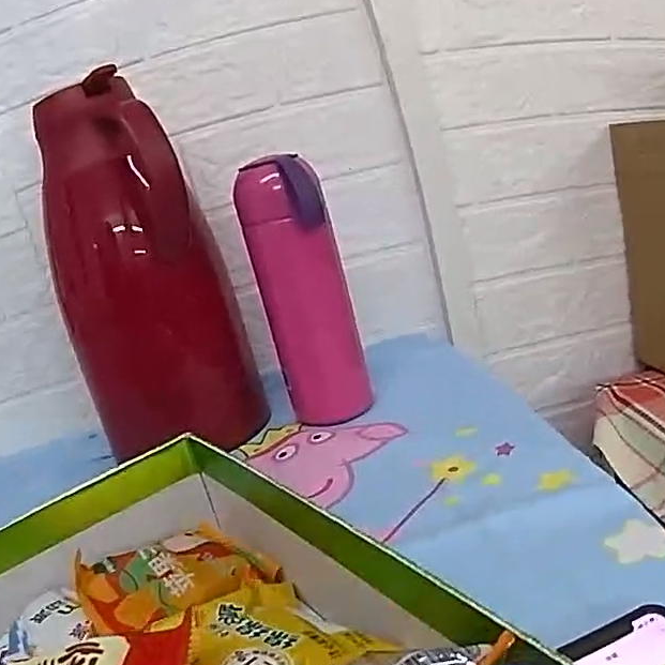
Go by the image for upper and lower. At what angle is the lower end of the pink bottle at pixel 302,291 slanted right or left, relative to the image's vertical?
16 degrees right
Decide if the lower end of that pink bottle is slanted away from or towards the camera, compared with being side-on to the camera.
away
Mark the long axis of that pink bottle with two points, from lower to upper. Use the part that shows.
339,423 and 263,159
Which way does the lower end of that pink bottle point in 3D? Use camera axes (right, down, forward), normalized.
(0.24, 0.92, 0.32)
